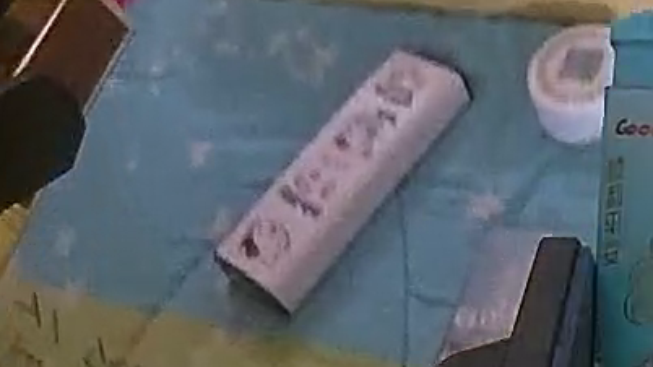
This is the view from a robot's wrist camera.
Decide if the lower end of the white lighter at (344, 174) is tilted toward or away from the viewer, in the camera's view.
Toward the viewer.
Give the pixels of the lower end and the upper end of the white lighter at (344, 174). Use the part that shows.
(245, 289) and (446, 59)
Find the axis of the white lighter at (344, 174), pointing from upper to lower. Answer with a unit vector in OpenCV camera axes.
[-0.65, 0.72, -0.24]
